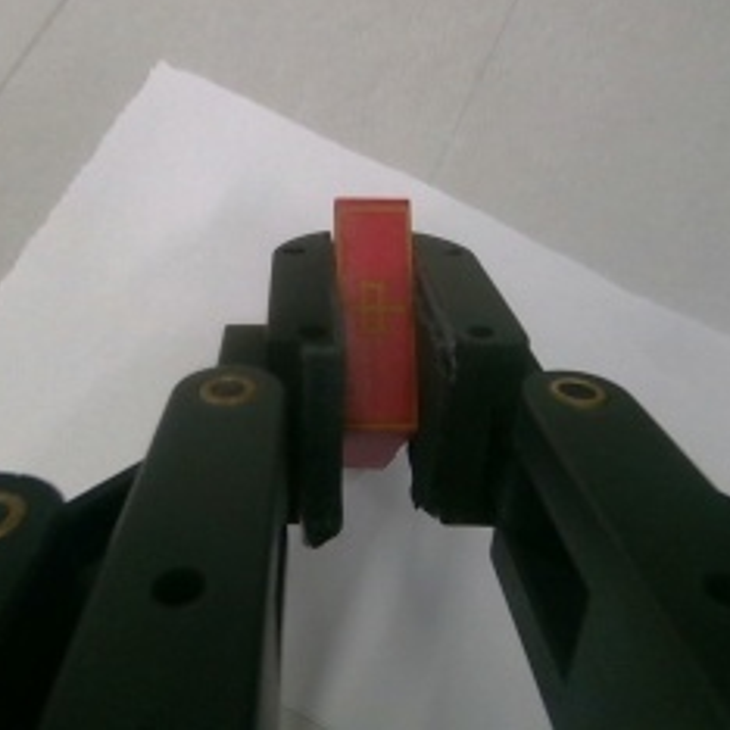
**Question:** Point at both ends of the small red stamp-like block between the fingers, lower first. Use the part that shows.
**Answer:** <388, 466> and <369, 199>

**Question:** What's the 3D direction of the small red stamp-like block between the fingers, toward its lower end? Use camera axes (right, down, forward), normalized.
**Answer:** x=0.06, y=0.98, z=-0.21

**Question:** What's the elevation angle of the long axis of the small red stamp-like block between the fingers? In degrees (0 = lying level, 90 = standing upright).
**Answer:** 1°

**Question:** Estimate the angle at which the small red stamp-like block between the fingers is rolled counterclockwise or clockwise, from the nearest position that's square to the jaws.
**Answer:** 3° counterclockwise

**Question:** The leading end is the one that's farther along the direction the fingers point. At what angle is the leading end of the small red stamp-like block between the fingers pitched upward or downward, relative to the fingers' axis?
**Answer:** 59° upward

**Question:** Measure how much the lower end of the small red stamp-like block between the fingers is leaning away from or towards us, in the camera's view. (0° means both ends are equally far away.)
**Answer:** 15° towards us

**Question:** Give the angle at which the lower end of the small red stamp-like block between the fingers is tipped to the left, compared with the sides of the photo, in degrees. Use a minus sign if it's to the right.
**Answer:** -4

